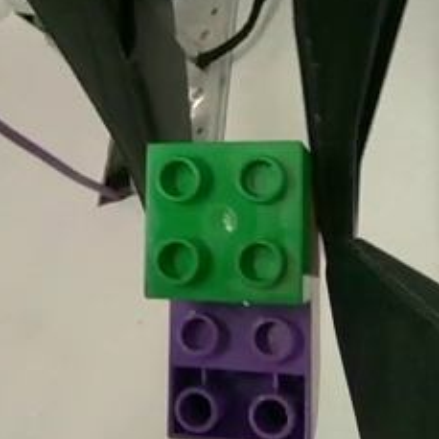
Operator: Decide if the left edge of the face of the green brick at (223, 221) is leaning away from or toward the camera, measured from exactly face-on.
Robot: away
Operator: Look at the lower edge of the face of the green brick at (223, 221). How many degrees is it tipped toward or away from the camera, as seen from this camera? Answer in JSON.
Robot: {"direction": "toward", "degrees": 3}
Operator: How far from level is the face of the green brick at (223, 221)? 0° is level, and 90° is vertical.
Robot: 35 degrees
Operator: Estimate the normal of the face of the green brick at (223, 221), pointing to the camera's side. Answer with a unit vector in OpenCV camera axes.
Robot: [-0.18, -0.06, -0.98]
